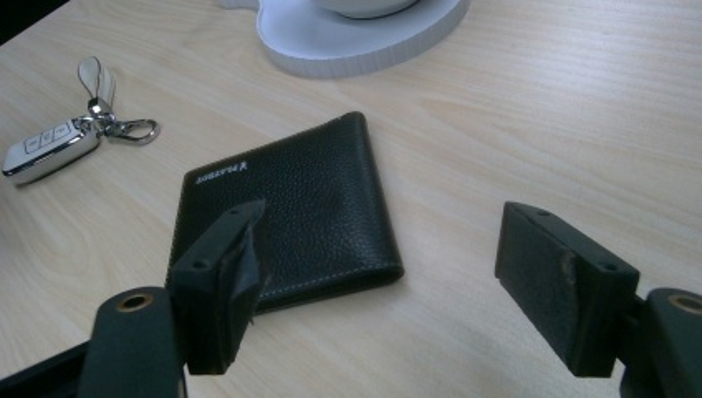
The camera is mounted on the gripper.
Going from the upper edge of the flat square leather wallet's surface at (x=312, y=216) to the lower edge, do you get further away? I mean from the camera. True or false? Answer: false
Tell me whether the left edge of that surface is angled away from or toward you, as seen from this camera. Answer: away
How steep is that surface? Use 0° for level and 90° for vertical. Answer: 3°
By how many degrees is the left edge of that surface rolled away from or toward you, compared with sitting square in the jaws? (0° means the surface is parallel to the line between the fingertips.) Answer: away by 17°
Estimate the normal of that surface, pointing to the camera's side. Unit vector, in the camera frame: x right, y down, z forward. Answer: [-0.28, -0.54, -0.79]
